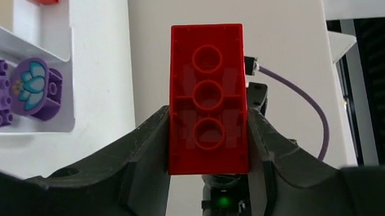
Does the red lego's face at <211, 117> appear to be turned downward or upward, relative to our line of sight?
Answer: up
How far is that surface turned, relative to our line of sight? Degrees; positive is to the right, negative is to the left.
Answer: -2
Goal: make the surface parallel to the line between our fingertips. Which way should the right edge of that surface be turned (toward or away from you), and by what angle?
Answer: turn it toward me by 1 degree
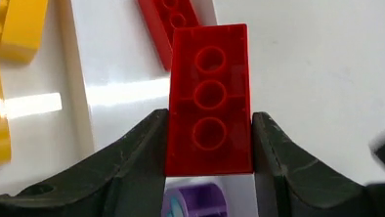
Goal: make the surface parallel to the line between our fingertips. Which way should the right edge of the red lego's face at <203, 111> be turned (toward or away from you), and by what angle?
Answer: turn it away from me by 3 degrees
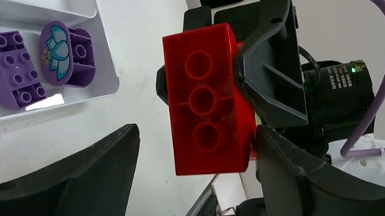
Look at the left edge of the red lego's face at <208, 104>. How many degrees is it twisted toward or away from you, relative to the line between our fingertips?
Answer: away by 14 degrees
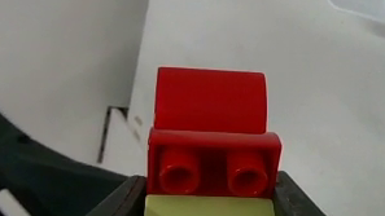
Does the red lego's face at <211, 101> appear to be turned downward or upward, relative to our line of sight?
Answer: up
